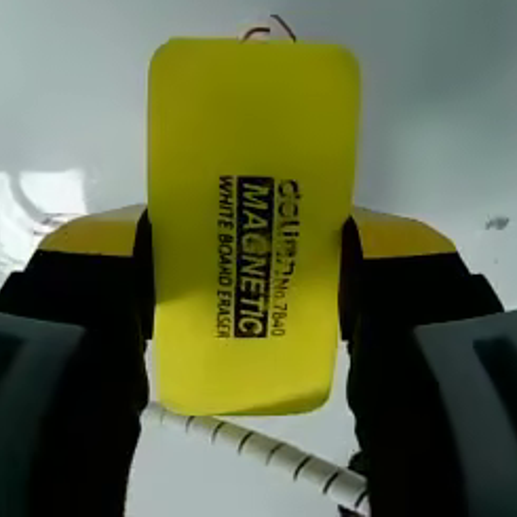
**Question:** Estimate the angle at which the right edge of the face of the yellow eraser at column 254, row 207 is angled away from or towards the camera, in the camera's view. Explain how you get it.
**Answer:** Normal (right, down, forward): x=0.04, y=0.33, z=-0.94
Result: 2° away

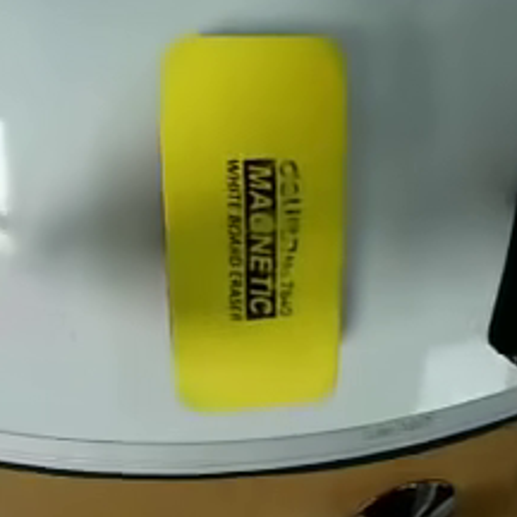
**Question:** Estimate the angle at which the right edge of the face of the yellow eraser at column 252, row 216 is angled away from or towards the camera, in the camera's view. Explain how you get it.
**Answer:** Normal (right, down, forward): x=0.13, y=0.32, z=-0.94
Result: 7° away

